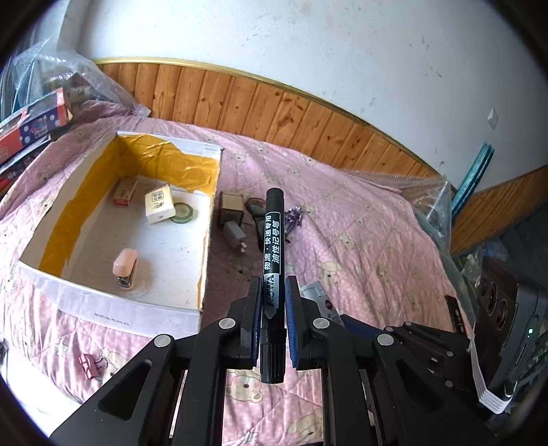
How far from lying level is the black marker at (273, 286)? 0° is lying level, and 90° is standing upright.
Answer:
13 deg.
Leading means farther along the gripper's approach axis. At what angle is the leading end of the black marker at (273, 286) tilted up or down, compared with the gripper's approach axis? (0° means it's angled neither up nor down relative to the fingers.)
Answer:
43 deg up.
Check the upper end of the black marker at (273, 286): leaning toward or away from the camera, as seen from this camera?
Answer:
Away.
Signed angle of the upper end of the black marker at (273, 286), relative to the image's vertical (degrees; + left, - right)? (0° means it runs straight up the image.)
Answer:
0
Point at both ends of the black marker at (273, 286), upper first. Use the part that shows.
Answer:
(273, 188) and (272, 383)
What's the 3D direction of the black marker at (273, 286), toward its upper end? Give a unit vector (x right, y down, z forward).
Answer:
(0.00, -0.84, 0.54)
